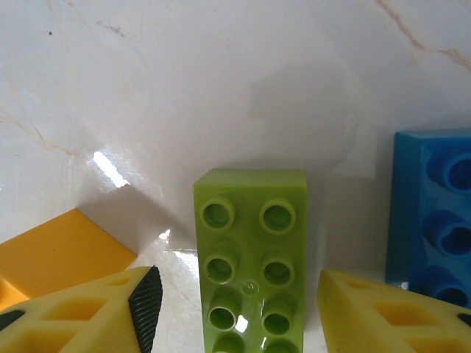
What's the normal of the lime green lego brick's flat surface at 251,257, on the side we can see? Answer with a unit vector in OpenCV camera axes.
(-0.17, 0.24, -0.95)

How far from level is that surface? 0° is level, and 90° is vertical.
0°

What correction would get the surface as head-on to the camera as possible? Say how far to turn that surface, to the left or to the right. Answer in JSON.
{"turn": "right", "degrees": 8}

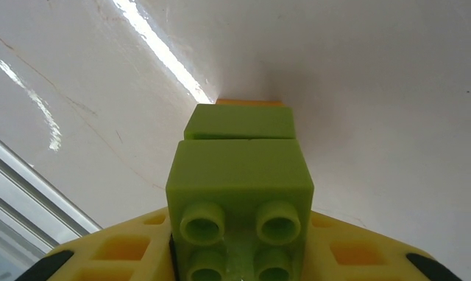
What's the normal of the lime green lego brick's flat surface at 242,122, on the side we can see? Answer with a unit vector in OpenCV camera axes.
(-0.01, -0.83, -0.55)

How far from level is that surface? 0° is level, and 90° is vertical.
89°

